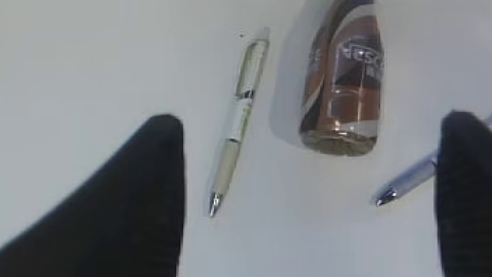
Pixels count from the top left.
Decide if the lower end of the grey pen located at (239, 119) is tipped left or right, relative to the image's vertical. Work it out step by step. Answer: Ends: lower (213, 217); upper (262, 27)
Result: left
